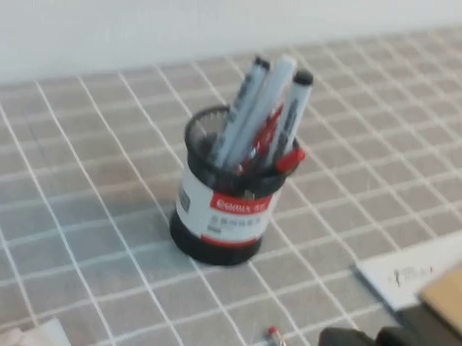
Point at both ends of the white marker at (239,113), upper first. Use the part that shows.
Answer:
(265,60) and (213,164)
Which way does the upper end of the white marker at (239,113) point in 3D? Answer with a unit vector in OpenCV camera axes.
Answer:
x=0.42, y=-0.83, z=-0.37
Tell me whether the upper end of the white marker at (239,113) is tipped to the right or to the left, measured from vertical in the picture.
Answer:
to the right
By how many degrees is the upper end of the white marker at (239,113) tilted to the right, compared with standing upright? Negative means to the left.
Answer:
11
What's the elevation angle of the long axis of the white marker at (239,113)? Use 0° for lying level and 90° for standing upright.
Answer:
70°
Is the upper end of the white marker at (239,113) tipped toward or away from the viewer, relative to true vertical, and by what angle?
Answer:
away from the viewer by 17°
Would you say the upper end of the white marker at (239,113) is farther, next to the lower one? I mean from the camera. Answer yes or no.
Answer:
no
